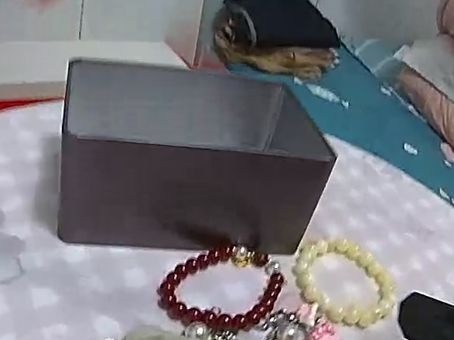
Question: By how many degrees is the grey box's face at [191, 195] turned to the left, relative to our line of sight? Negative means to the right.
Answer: -11

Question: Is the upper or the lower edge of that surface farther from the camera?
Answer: Lower

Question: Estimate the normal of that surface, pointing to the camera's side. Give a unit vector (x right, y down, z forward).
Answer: x=0.22, y=0.58, z=-0.79

